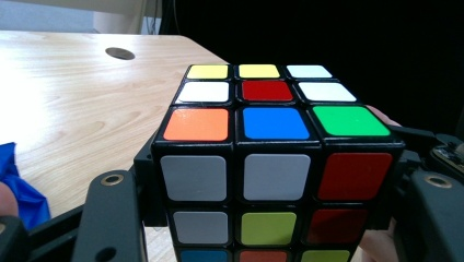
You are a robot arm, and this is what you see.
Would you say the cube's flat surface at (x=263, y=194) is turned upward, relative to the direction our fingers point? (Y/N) N
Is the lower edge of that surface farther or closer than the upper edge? farther
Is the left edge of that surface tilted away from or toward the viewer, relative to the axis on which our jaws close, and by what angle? 2° away from the viewer
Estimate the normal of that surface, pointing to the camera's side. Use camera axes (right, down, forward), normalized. (-0.03, 0.47, -0.88)
